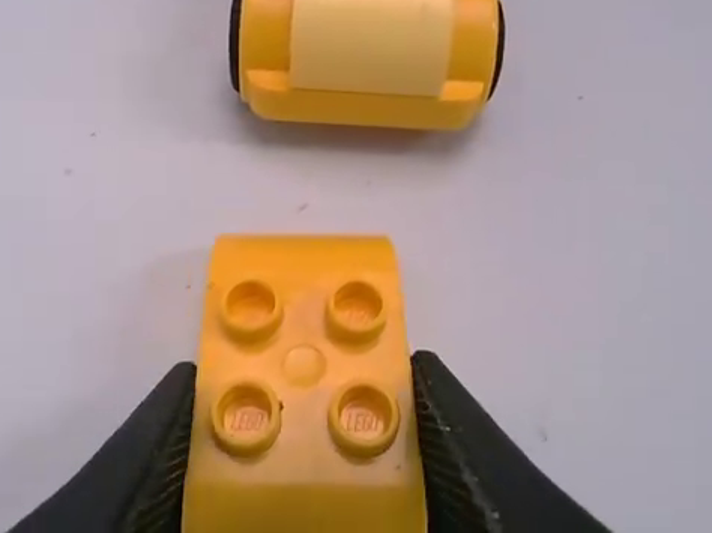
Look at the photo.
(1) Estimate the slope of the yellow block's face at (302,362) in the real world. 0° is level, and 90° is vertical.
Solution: 2 degrees.
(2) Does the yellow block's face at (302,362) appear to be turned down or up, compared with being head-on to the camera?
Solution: Up.
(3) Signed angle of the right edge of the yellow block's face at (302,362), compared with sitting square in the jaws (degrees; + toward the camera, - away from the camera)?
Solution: 0
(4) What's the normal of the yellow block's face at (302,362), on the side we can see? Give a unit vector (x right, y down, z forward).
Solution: x=0.08, y=-0.48, z=-0.87
